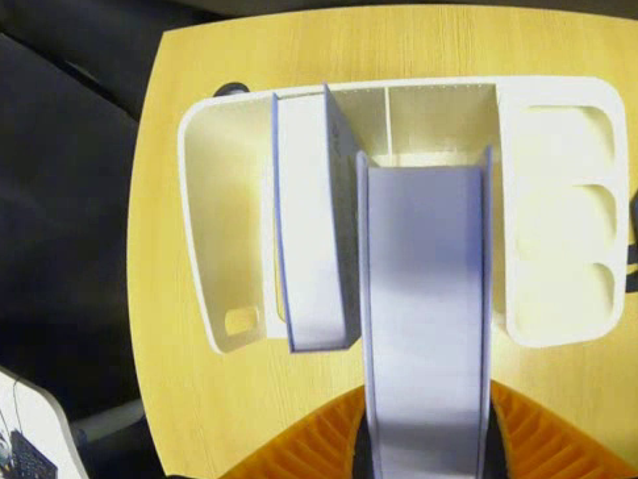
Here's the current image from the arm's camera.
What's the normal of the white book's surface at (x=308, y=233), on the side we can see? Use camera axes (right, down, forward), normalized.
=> x=-0.22, y=-0.02, z=-0.97
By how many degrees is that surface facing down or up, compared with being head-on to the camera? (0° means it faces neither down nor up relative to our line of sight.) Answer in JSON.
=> {"direction": "up", "degrees": 2}
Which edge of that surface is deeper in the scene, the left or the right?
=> Left
